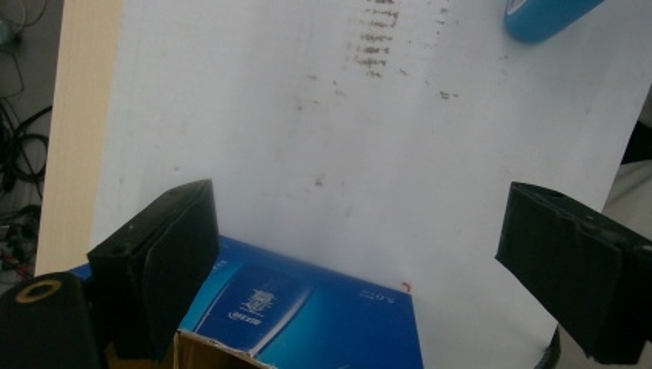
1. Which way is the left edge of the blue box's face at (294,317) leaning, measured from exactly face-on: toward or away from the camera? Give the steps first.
Normal (right, down, forward): x=0.26, y=-0.95, z=-0.16
Result: toward
